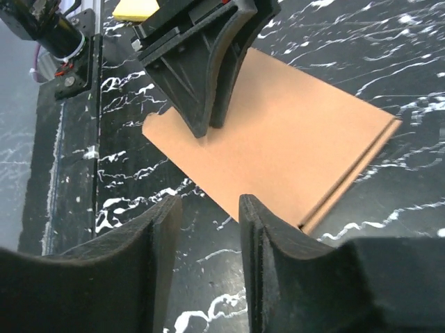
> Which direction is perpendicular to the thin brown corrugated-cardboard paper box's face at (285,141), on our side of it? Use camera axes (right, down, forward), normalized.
[-0.29, -0.36, -0.89]
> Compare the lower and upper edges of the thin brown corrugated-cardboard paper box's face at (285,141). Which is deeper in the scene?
Upper.
